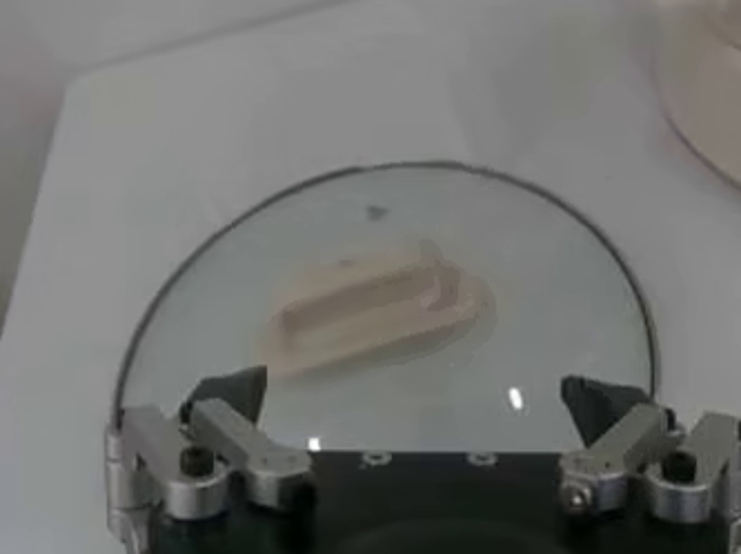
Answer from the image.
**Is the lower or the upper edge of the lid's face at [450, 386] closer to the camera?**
the lower edge

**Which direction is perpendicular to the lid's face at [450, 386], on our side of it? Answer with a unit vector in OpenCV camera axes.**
x=-0.15, y=-0.63, z=-0.76

